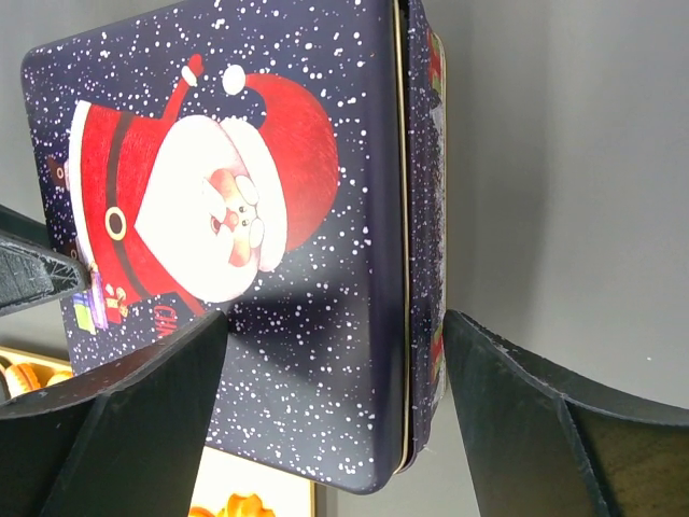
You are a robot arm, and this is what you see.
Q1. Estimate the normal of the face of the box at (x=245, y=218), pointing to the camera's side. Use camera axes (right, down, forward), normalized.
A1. [-0.44, 0.15, -0.89]

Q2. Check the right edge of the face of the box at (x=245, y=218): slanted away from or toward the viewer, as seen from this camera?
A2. Toward

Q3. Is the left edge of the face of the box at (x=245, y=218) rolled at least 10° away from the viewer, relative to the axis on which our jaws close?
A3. Yes

